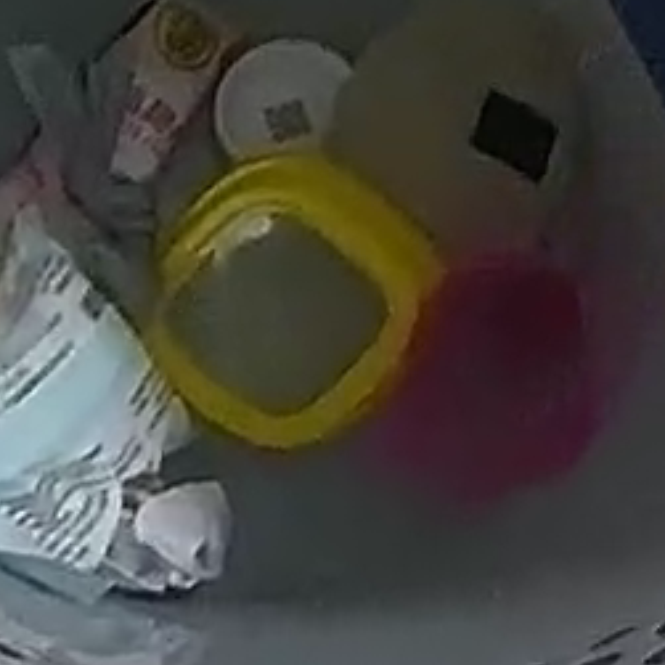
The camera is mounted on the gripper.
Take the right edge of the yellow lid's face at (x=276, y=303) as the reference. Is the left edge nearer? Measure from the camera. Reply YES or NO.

NO

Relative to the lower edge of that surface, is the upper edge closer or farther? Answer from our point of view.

Closer.

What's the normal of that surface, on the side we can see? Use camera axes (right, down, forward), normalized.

x=-0.13, y=0.20, z=-0.97

